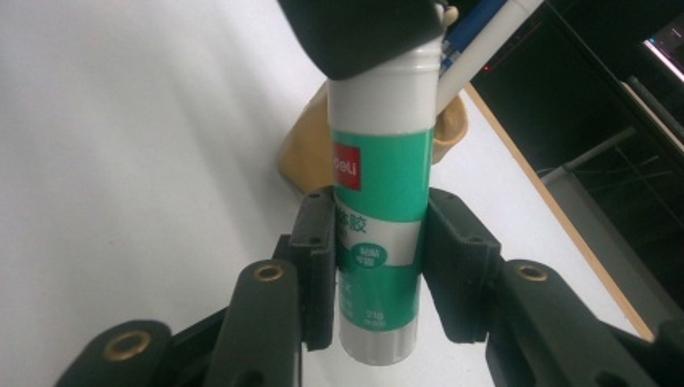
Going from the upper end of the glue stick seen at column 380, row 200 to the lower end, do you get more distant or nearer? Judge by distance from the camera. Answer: More distant
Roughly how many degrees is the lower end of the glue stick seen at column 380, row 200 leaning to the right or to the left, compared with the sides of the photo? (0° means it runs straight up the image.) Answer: 2° left
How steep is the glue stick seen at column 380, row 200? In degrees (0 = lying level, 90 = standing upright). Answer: 47°
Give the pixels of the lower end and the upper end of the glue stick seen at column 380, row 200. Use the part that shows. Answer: column 373, row 364 and column 386, row 38
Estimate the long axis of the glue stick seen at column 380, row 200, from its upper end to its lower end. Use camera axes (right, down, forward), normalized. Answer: [0.00, 0.92, 0.38]
